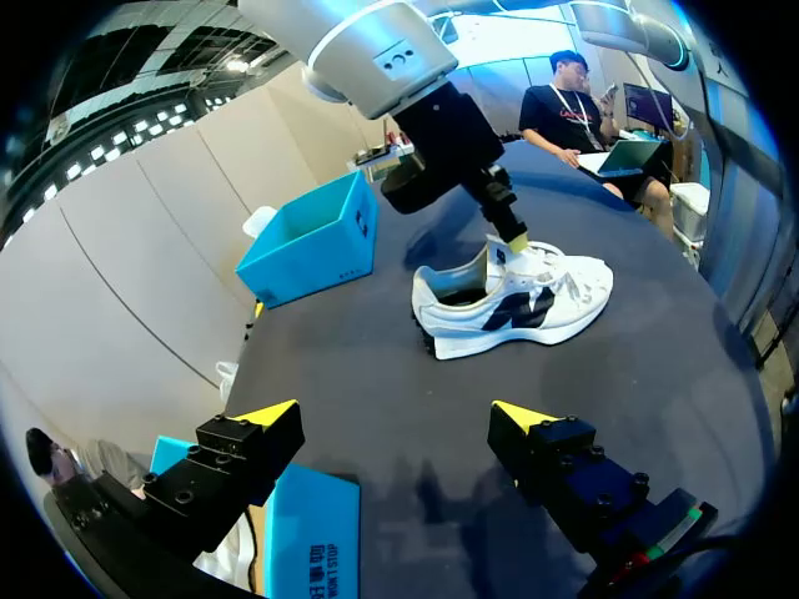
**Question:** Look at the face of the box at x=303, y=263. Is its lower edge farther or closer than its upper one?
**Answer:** farther

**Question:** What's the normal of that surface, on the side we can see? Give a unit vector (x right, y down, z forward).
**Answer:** x=0.05, y=0.71, z=-0.71

